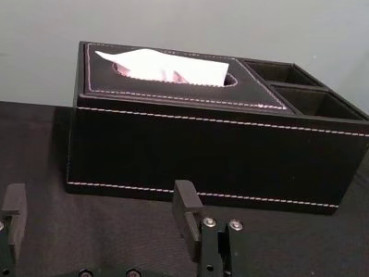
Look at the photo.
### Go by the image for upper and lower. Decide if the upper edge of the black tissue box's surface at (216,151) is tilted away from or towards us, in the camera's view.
towards

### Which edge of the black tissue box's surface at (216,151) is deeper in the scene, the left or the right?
right

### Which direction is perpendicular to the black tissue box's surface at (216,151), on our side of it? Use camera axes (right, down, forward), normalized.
[0.22, 0.58, -0.79]

